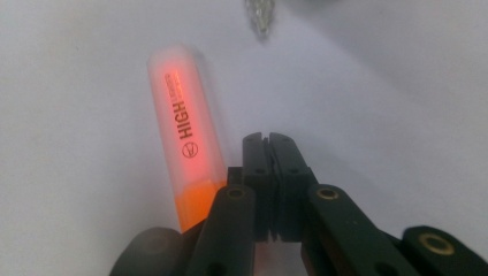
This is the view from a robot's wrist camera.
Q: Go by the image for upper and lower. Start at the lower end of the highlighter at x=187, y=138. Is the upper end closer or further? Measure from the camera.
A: further
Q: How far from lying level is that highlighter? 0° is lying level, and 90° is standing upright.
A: 0 deg
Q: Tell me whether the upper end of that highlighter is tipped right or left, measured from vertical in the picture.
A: left
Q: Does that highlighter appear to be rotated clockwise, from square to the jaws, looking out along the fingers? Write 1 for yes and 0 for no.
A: 0
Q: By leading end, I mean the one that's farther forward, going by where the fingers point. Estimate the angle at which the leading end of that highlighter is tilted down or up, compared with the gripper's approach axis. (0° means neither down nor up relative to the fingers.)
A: up by 50 deg
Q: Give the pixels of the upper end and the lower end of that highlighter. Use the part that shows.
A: x=171, y=46 and x=203, y=227
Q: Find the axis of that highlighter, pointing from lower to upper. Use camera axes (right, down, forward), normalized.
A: x=-0.24, y=-0.90, z=0.37
